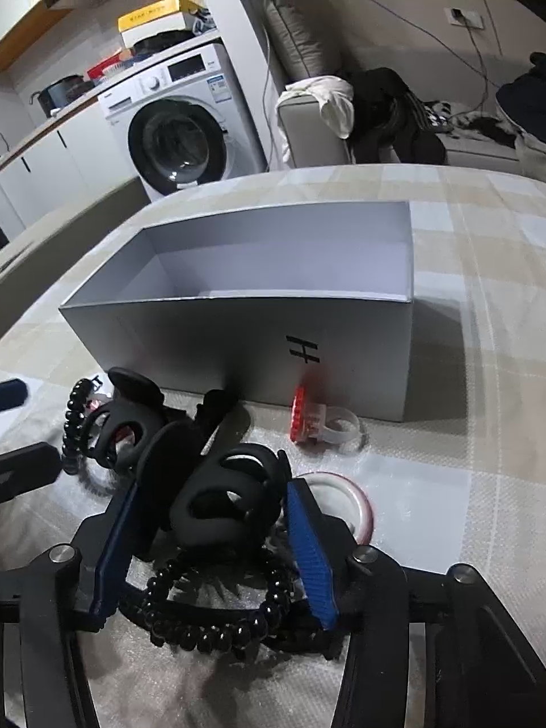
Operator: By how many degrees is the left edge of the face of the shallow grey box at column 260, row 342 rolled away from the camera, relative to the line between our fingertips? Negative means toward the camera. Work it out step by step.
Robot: Normal (right, down, forward): x=-0.32, y=0.69, z=-0.64
Line between the fingertips: x=0.99, y=0.01, z=0.16
Result: 24
